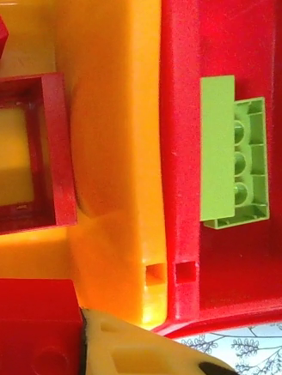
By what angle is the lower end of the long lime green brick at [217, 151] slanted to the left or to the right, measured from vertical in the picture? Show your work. Ends: lower [216, 222]; upper [218, 75]
Result: 1° to the left
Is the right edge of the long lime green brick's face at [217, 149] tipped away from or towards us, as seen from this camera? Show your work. Normal (right, down, forward): x=0.47, y=0.09, z=-0.88
Result: Away from us
